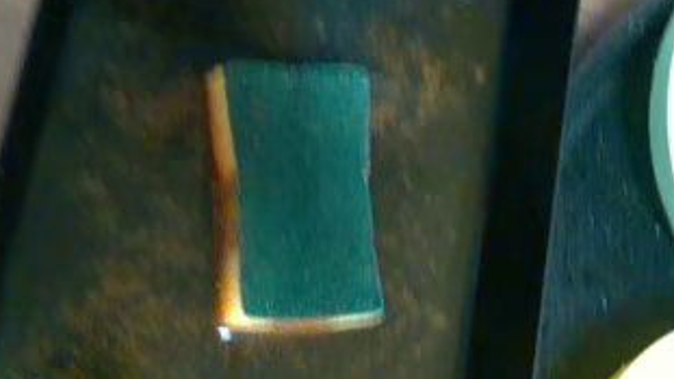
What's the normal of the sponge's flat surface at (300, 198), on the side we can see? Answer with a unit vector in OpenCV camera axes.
(0.34, -0.24, -0.91)
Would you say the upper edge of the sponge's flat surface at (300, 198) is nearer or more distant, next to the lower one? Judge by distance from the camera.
more distant
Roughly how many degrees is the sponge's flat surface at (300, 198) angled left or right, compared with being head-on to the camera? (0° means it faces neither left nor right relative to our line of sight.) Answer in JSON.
{"direction": "right", "degrees": 17}
